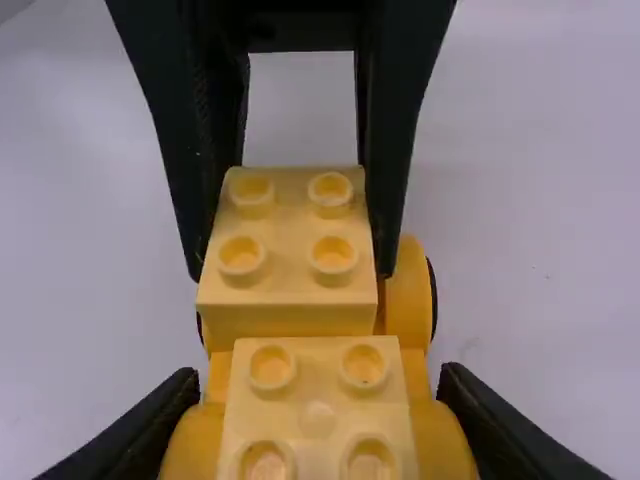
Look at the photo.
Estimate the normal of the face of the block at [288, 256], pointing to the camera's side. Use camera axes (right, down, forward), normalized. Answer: [0.00, -0.59, -0.81]
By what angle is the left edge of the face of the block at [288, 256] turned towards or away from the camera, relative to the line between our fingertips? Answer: 1 degree towards
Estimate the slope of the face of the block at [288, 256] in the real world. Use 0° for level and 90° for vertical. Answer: 5 degrees
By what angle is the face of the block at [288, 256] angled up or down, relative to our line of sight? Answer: 34 degrees up
